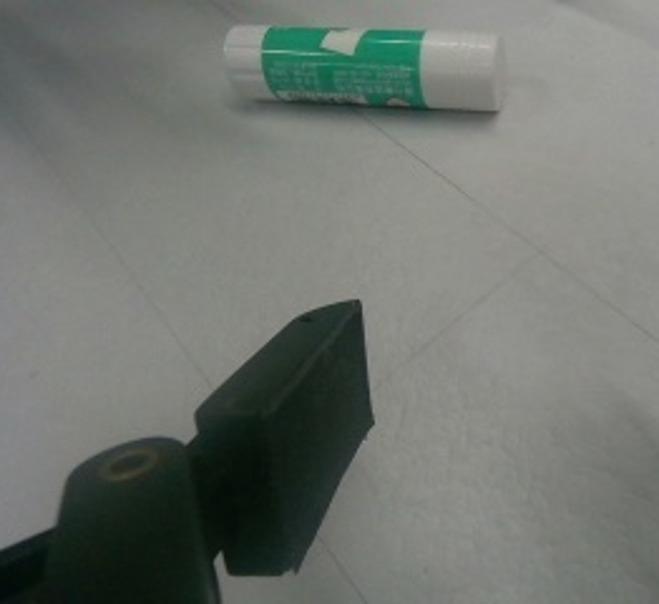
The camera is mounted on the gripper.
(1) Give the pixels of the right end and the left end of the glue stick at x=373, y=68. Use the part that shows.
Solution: x=505, y=75 and x=225, y=62
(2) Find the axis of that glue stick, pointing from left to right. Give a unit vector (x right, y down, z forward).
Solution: x=0.91, y=0.09, z=-0.41
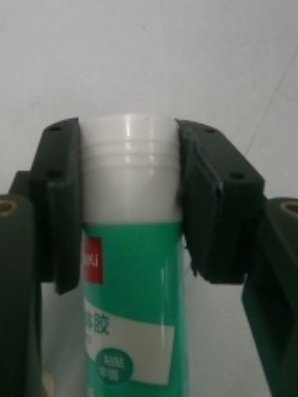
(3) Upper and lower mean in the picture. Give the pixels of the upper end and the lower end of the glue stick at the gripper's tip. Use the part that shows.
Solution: x=126, y=115 and x=136, y=396
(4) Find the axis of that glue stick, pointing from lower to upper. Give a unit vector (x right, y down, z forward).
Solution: x=-0.04, y=-0.99, z=0.12
